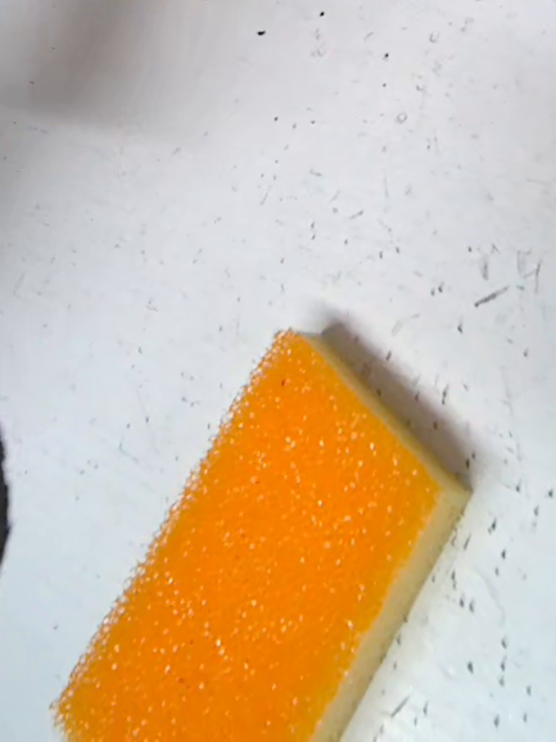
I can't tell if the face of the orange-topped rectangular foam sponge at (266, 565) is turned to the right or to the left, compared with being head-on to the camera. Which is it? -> to the left
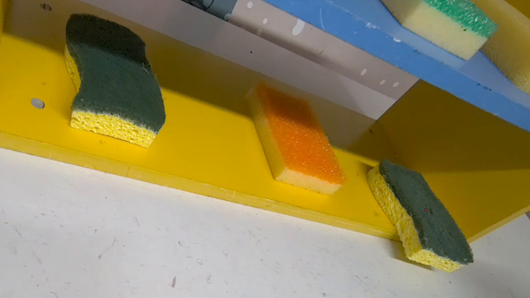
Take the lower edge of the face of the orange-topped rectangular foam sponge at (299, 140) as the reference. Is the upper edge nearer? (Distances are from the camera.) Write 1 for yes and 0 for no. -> 0
